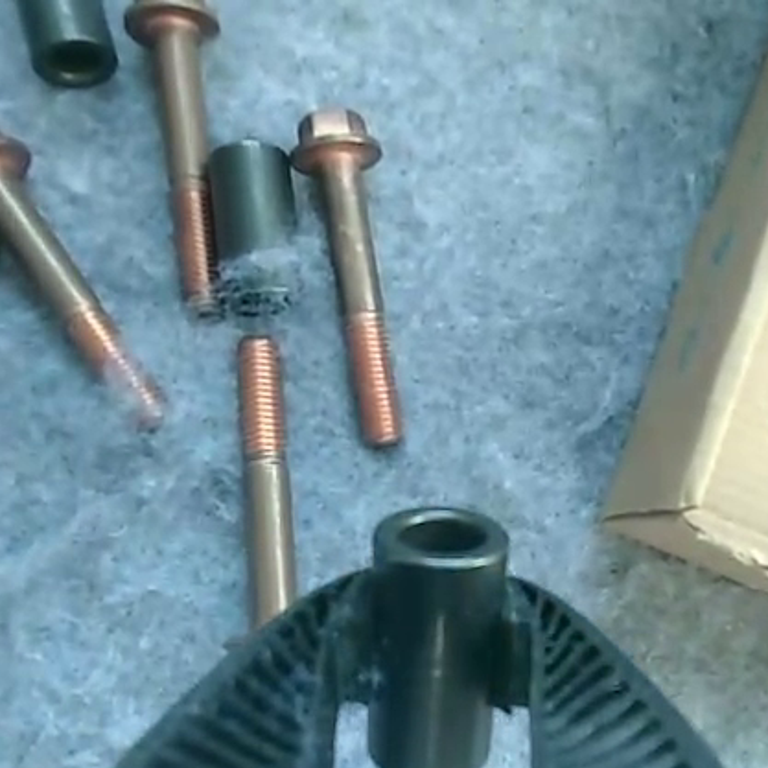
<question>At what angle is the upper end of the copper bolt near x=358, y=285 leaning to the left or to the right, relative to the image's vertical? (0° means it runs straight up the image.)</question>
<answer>9 degrees left</answer>
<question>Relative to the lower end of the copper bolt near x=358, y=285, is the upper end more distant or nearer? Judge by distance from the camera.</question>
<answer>more distant</answer>
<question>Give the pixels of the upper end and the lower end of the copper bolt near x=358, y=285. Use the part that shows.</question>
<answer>x=330, y=109 and x=384, y=447</answer>
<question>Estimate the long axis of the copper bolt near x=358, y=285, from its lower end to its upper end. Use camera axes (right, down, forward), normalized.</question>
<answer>x=-0.15, y=-0.98, z=0.12</answer>
